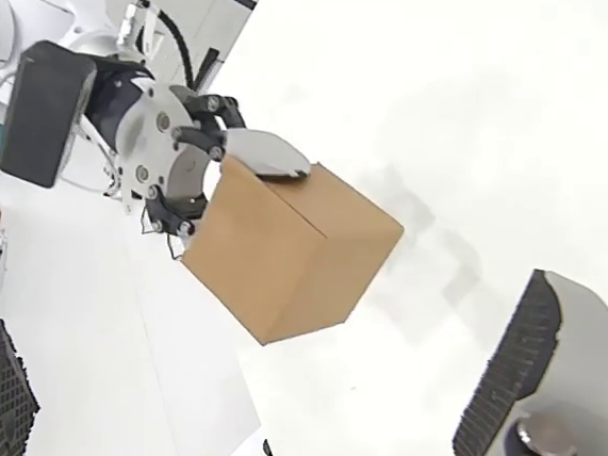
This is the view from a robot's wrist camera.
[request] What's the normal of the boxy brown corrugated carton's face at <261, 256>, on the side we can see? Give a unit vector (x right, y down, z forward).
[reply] x=-0.58, y=0.08, z=-0.81
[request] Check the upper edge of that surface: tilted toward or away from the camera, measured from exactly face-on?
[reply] Toward the camera.
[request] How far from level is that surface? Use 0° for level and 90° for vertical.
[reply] 21 degrees.
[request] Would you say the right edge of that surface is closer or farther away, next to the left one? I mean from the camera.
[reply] Closer.
